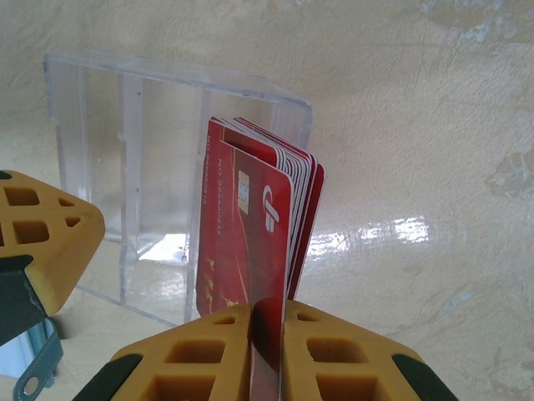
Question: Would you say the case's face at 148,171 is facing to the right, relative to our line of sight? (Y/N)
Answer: N

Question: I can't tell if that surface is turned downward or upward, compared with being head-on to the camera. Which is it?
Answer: Down

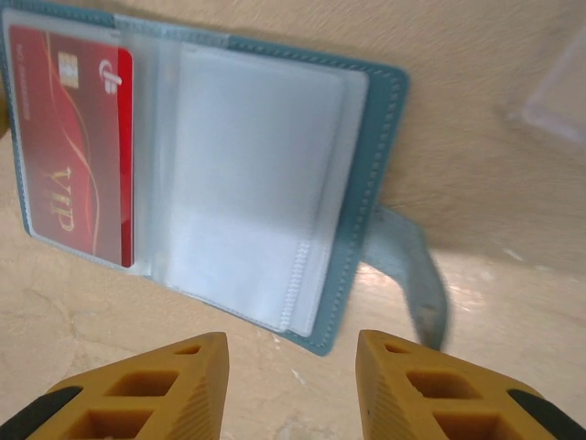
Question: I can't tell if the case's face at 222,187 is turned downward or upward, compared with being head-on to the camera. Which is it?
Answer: Down

